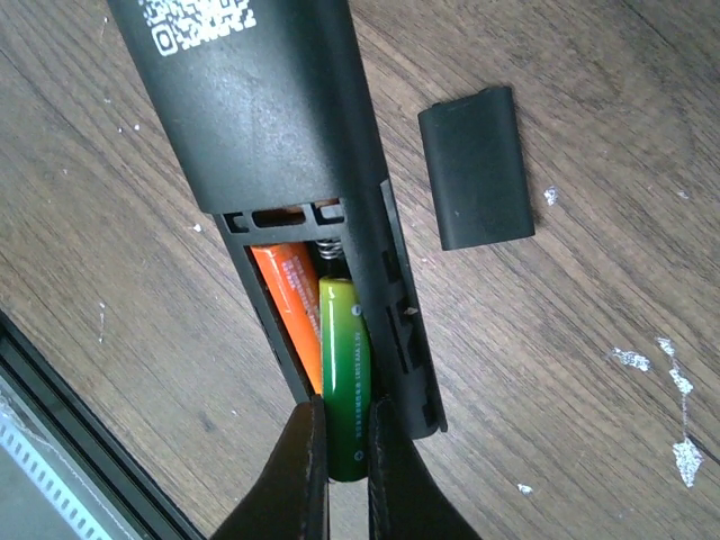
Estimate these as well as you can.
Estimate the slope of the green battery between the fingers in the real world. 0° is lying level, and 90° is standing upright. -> 5°
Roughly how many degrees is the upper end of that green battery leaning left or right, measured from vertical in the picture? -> 3° left
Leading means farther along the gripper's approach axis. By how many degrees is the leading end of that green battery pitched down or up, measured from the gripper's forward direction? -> 72° up
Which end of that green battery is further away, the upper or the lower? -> The lower end
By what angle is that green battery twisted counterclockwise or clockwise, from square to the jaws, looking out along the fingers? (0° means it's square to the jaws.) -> 3° counterclockwise
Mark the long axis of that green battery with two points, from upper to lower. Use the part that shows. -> (x=339, y=277) and (x=351, y=481)
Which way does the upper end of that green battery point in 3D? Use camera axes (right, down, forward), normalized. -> [-0.05, -0.99, -0.13]
